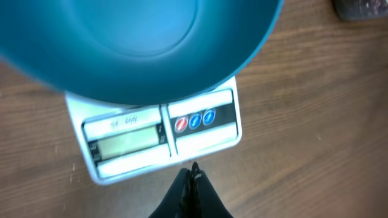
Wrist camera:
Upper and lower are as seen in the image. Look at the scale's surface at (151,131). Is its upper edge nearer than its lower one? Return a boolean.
true
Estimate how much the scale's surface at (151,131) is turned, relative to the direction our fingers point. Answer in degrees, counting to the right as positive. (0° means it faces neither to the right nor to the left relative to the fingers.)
17
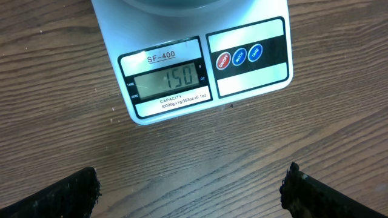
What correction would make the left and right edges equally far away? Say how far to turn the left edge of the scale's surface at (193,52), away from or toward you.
turn it 7 deg away from me
